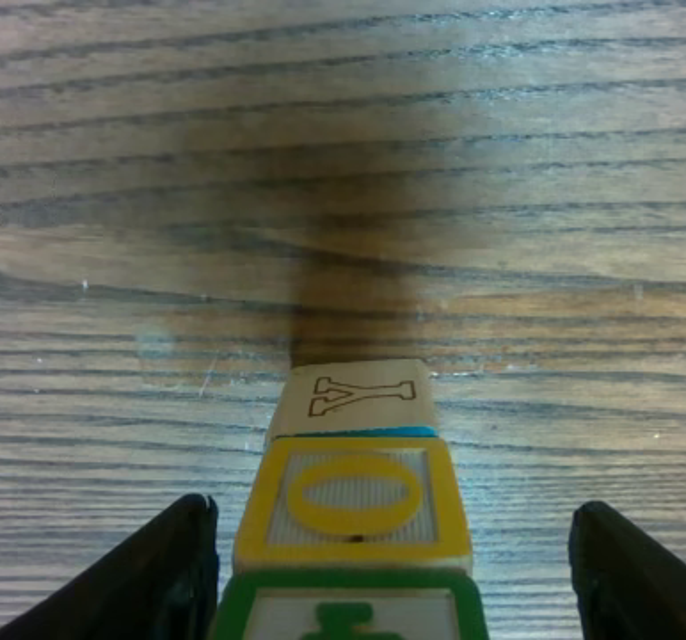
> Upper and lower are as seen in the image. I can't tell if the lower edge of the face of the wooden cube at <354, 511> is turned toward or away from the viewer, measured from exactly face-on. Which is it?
toward
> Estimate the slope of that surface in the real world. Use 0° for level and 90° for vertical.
87 degrees
